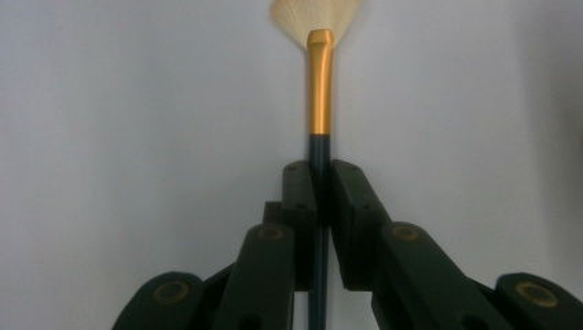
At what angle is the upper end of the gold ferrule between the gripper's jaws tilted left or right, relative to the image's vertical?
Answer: 1 degree right.
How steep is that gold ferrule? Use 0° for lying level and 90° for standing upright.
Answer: 0 degrees.
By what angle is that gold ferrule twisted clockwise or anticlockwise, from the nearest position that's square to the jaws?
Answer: 0 degrees.
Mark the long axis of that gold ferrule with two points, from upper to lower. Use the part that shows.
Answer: (321, 29) and (319, 134)
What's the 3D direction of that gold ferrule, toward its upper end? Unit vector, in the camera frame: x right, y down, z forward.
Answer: [0.01, -1.00, -0.07]
